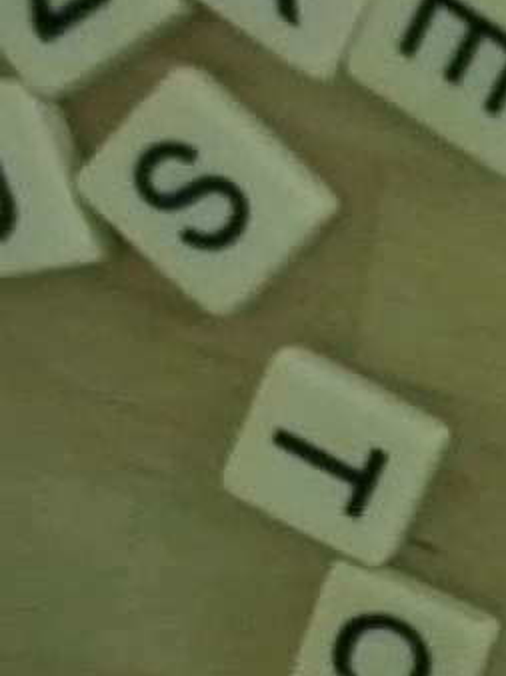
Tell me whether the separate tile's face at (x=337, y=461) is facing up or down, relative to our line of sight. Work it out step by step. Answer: Normal (right, down, forward): (-0.54, 0.18, -0.82)
Result: Down
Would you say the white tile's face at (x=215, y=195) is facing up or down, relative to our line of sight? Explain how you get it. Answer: Normal (right, down, forward): (-0.55, 0.19, -0.81)
Result: Down
